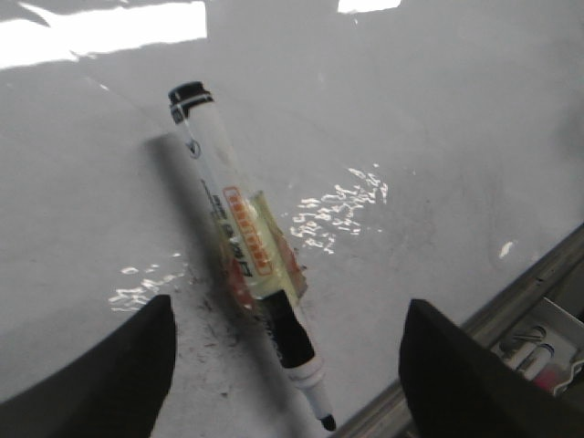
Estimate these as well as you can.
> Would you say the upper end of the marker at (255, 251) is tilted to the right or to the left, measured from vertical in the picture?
left
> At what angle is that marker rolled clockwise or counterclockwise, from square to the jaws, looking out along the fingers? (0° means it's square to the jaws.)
CCW by 25°
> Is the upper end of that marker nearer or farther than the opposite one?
nearer
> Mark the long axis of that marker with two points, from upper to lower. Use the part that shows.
(182, 84) and (331, 430)
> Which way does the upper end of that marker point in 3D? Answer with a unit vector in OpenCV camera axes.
x=-0.38, y=-0.91, z=-0.15
